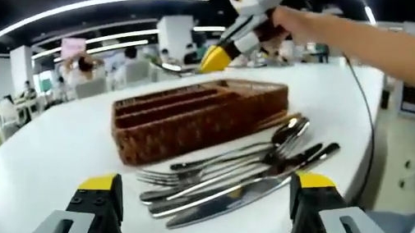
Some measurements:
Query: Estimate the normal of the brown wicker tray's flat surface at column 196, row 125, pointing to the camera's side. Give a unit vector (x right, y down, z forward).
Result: [0.48, 0.13, -0.87]
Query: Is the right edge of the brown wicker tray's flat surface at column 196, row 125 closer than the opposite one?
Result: No.
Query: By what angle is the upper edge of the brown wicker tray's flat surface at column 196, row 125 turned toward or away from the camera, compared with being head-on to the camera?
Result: 12 degrees toward.
